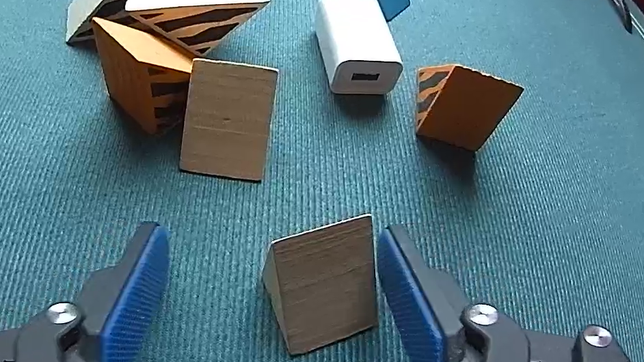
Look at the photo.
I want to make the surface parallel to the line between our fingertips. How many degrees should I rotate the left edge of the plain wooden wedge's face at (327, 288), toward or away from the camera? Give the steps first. Normal (right, down, forward): (0.39, 0.20, -0.90)
Line between the fingertips: (0.99, 0.00, 0.14)
Result: turn it away from the camera by 15°
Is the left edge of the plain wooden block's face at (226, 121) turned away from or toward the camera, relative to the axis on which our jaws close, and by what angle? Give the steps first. Normal (right, down, forward): (0.17, 0.22, -0.96)
Line between the fingertips: (0.99, 0.00, 0.14)
Result: toward by 2°
